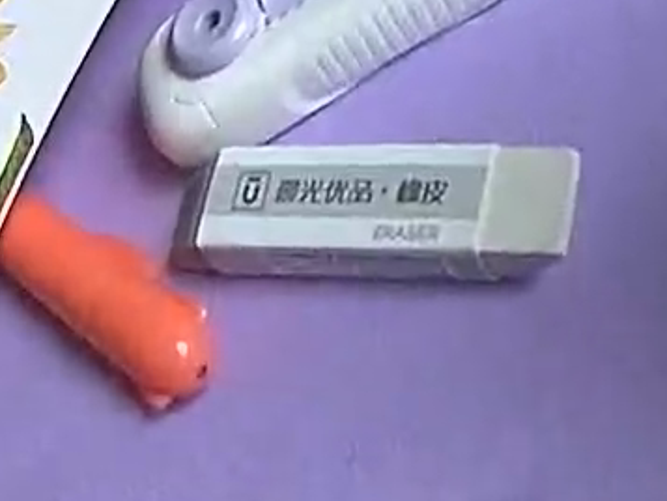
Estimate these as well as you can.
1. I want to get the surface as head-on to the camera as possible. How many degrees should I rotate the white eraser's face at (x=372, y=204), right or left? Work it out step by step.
Normal (right, down, forward): (-0.41, -0.39, -0.83)
Result: turn it 25° right
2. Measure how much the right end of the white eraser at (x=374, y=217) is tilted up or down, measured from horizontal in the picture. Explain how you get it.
Ends: right (x=580, y=219); left (x=169, y=216)
Result: 0°
